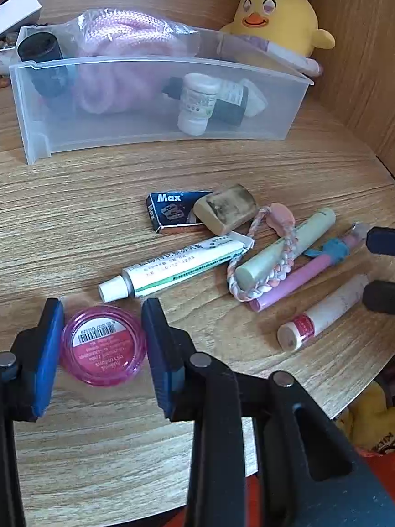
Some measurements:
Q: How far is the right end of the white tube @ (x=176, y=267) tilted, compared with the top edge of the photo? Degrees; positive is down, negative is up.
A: -21
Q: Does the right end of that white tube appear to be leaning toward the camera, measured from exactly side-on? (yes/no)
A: No.
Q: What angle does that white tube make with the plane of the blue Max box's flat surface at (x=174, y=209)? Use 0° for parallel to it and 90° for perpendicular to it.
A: 3 degrees.
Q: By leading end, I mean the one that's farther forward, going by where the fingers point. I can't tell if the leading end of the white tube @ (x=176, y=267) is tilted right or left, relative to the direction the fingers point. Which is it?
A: Right.
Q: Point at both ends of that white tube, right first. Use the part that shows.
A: (x=251, y=236) and (x=99, y=294)
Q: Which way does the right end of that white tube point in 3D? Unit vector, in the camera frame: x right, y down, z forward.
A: [0.81, -0.32, 0.49]
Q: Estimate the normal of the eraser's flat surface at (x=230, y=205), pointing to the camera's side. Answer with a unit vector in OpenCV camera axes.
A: [0.30, -0.53, -0.80]
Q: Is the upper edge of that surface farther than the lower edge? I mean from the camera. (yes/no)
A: Yes.
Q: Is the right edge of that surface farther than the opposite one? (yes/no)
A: Yes.
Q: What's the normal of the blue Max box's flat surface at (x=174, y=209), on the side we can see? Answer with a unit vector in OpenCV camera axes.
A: [0.25, -0.50, -0.83]
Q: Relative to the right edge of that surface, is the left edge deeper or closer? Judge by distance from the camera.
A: Closer.
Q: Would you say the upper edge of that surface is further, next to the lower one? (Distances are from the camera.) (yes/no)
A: Yes.
